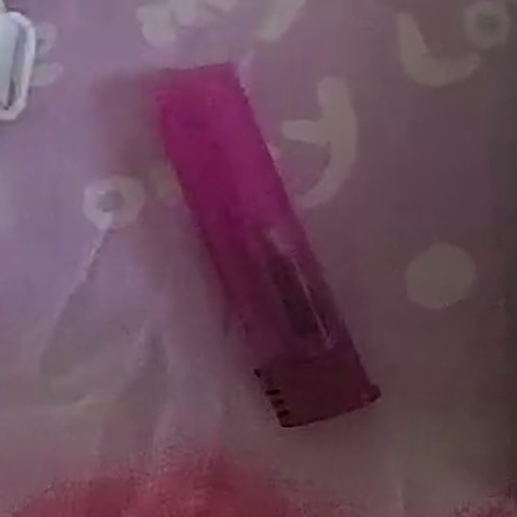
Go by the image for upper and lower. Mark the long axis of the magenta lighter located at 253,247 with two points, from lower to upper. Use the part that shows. 331,421 and 182,66
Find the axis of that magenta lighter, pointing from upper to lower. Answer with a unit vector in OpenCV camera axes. x=0.36, y=0.93, z=-0.04
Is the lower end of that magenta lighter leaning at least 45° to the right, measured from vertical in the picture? No
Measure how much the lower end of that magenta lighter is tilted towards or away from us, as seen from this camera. Towards us by 3°
